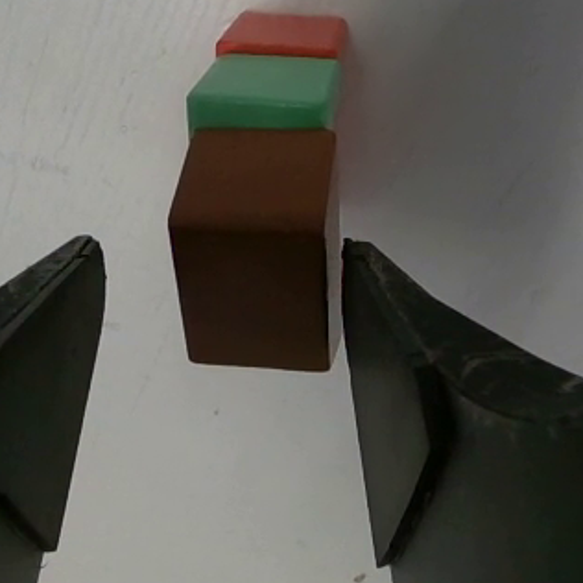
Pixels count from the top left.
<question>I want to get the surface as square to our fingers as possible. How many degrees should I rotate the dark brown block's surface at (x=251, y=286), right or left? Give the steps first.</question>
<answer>Normal (right, down, forward): (-0.18, 0.61, -0.77)
Fingers: (-0.03, -0.86, 0.50)
Result: turn it right by 14 degrees</answer>
